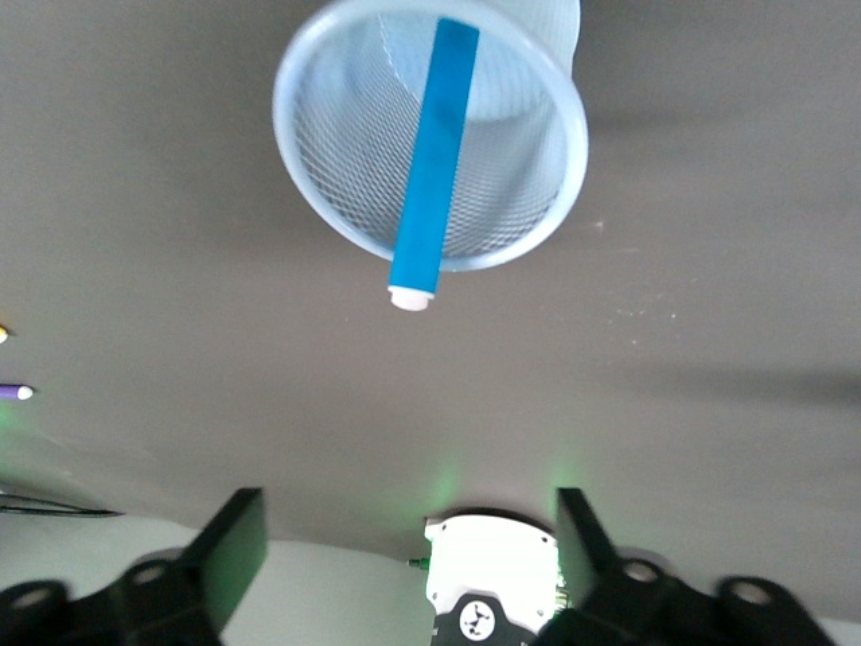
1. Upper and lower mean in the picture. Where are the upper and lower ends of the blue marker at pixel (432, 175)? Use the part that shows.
(460, 22) and (408, 309)
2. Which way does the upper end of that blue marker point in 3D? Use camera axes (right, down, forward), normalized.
x=0.18, y=-0.98, z=0.01
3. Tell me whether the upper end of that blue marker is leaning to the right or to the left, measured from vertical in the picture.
Right.
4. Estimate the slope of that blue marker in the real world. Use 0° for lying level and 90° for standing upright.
52°.
